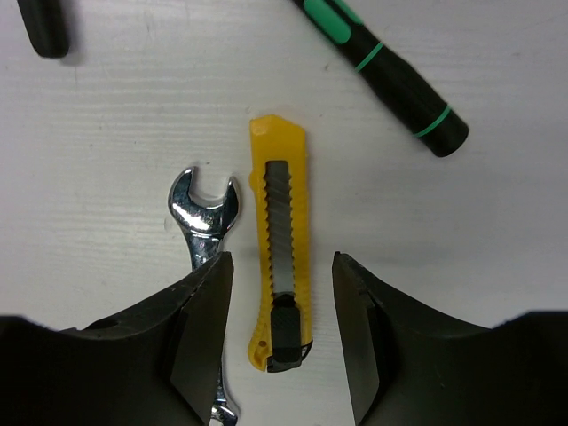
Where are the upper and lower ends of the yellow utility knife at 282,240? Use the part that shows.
277,115 and 287,372

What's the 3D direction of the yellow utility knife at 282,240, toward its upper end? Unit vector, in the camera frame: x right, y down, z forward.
[-0.04, -0.95, -0.32]

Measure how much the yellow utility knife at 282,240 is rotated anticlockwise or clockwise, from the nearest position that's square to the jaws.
2° anticlockwise.

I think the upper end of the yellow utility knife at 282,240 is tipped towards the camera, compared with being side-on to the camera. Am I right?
Yes.

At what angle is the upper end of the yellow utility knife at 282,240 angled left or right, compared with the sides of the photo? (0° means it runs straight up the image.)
2° left.

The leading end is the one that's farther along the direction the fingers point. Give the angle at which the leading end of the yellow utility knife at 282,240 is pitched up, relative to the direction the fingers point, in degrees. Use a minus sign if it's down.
59

